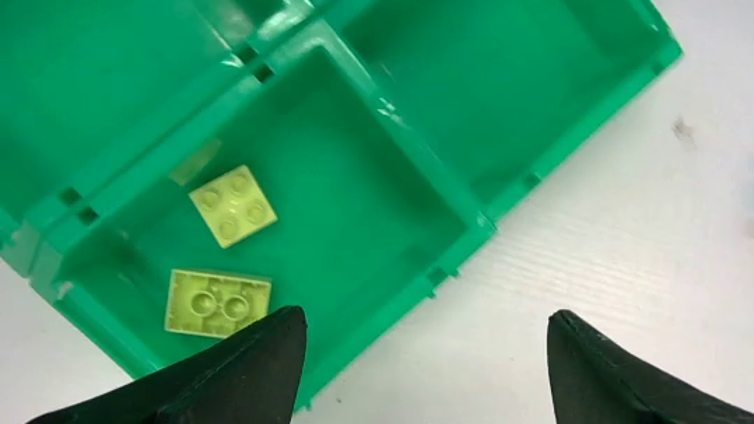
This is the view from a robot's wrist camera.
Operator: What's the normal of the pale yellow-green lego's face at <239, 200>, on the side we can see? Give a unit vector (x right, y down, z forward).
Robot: (0.12, 0.02, -0.99)
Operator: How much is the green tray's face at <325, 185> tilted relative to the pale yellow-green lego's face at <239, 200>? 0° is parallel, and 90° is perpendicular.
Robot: 3 deg.
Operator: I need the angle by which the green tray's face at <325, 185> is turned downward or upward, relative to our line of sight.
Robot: 4 deg up.
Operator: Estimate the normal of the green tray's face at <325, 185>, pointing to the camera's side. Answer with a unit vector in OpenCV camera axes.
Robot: (0.13, -0.02, -0.99)
